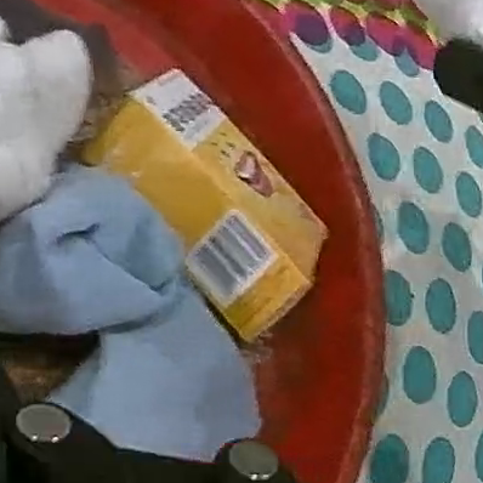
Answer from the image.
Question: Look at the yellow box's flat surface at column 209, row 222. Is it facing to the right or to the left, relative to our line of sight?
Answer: Left

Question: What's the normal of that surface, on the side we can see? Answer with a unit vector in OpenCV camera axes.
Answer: x=-0.19, y=0.31, z=-0.93

